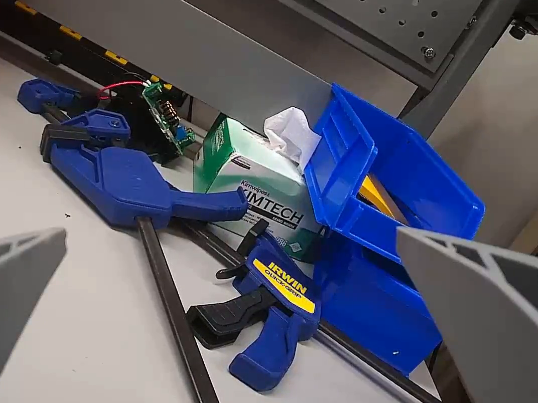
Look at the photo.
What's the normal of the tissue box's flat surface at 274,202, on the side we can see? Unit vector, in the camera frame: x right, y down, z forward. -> (0.16, 0.44, -0.88)
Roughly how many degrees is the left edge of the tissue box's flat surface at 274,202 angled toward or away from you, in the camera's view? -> 11° toward
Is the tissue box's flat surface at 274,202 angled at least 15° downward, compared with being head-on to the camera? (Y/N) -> Y
